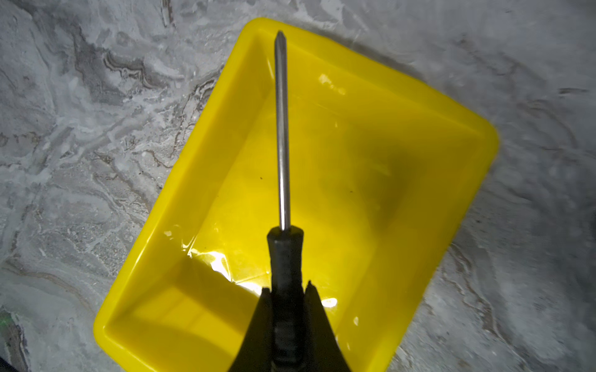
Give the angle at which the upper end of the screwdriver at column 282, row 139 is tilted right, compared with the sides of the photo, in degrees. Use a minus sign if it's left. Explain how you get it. Ends: upper column 279, row 31; lower column 285, row 231
Result: -2
